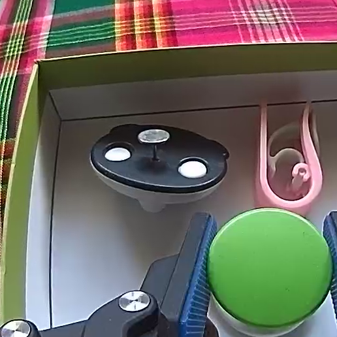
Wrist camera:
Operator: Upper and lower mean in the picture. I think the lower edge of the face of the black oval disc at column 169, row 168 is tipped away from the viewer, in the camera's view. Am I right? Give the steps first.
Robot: Normal (right, down, forward): (0.04, -0.77, -0.63)
Result: no
